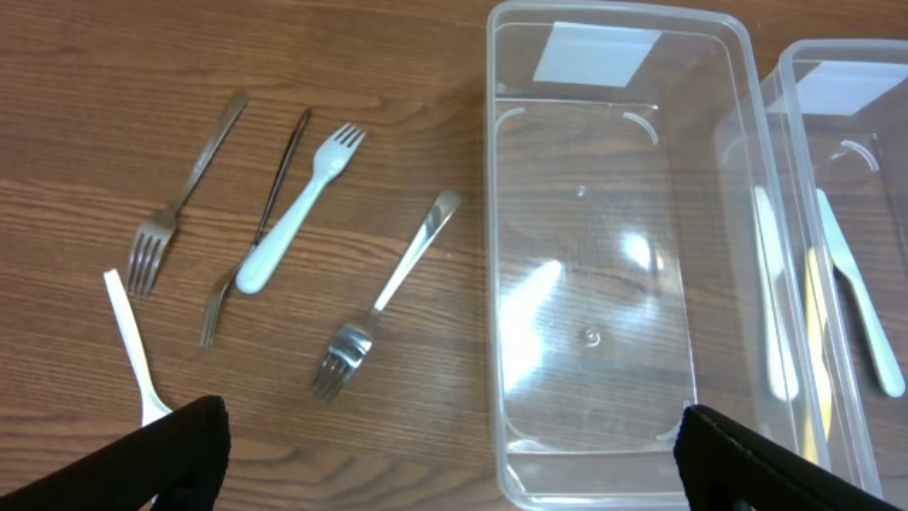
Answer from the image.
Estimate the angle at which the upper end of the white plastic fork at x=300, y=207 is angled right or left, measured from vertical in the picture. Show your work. Ends: upper x=356, y=126; lower x=242, y=291
Result: right by 35°
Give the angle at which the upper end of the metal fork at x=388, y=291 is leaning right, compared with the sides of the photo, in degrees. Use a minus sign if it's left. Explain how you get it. Ends: upper x=455, y=192; lower x=316, y=397
Result: 34
